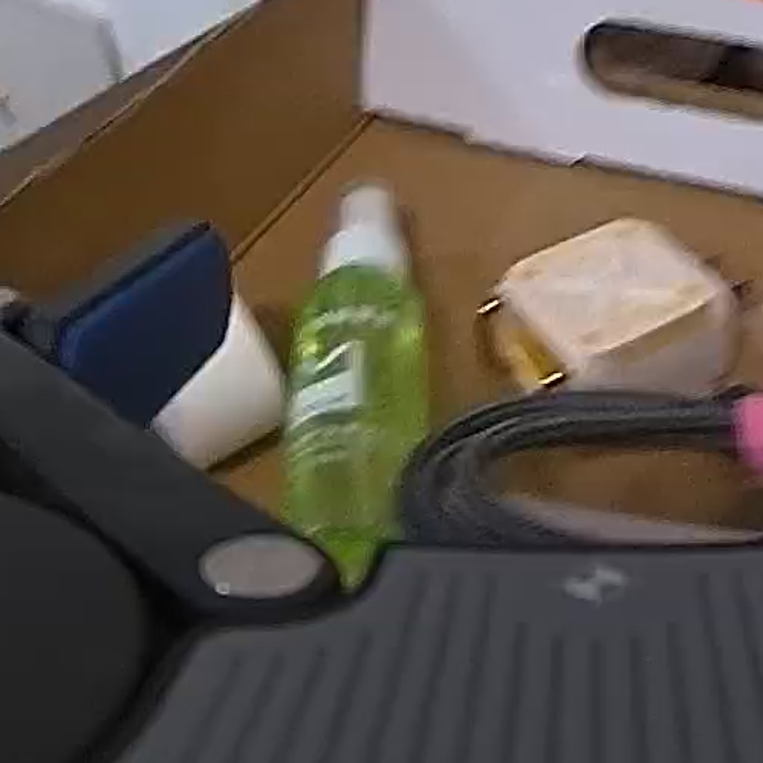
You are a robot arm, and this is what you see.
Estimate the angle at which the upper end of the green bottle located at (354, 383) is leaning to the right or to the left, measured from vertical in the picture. 6° right
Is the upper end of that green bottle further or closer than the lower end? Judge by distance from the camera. further
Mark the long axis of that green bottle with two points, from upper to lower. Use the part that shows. (377, 184) and (336, 582)
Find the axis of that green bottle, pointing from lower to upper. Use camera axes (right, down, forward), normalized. [0.06, -0.69, 0.72]
